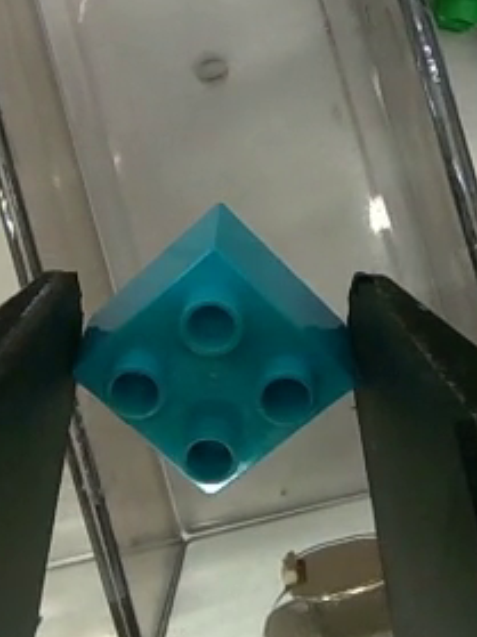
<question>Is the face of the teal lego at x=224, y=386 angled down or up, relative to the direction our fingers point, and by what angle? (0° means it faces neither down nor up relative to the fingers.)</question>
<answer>Up by 37 deg.</answer>
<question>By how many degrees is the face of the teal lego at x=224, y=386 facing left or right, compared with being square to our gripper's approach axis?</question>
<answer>Left by 4 deg.</answer>
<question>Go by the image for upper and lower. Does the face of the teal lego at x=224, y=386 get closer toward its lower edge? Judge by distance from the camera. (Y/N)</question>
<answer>N</answer>
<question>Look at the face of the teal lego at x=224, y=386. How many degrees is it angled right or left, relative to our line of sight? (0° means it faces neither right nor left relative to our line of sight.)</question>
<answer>Left by 4 deg.</answer>
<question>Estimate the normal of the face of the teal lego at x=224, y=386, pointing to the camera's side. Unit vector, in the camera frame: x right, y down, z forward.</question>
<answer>x=-0.04, y=0.36, z=-0.93</answer>
